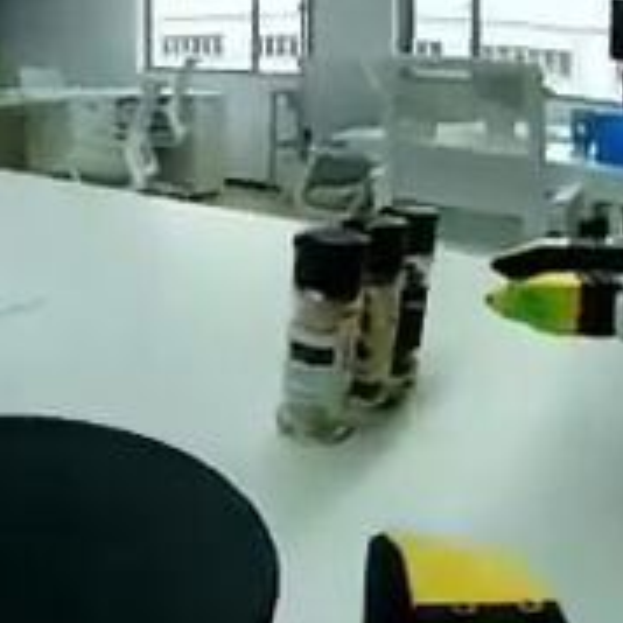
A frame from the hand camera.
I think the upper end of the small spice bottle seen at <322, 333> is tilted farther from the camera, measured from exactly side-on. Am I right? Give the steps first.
Ends: upper <333, 228>; lower <306, 437>
Axis, lower to upper (right, down, forward): [0.11, -0.96, -0.27]
Result: nope
